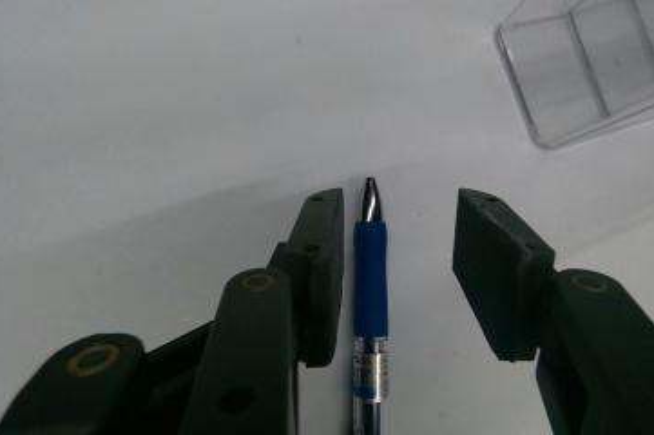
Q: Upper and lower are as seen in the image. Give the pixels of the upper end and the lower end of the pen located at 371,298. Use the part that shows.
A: 371,178 and 370,434
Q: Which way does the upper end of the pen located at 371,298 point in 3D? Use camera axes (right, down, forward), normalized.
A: (0.02, -0.99, 0.13)
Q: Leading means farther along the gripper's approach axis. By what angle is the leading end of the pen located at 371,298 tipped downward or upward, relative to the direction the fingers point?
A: 65° up
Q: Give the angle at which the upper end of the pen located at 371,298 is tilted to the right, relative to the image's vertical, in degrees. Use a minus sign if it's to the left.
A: 0
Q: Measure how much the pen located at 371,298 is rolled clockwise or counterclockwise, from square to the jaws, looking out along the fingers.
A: 0°
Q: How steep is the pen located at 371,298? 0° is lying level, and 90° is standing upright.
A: 0°
